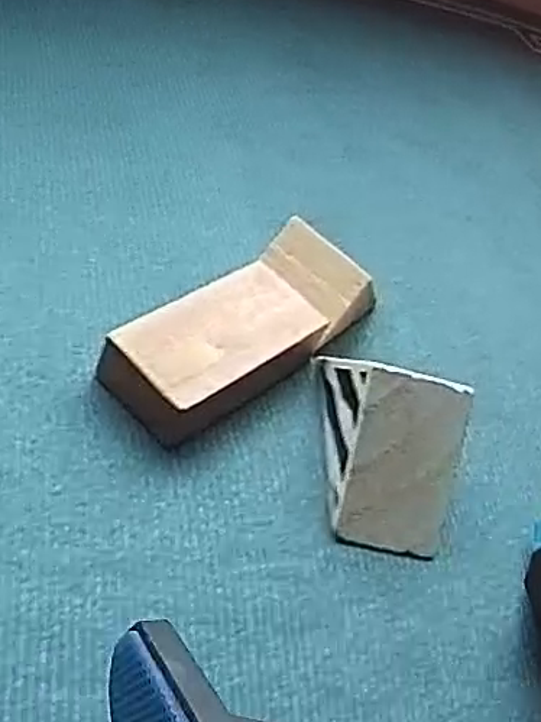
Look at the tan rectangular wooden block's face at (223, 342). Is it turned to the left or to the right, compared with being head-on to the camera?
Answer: right
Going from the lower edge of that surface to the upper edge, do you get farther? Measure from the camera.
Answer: yes
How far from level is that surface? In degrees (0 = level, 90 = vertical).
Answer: 2 degrees
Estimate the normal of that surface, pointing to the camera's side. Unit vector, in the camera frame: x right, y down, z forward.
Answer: [0.36, -0.64, -0.68]
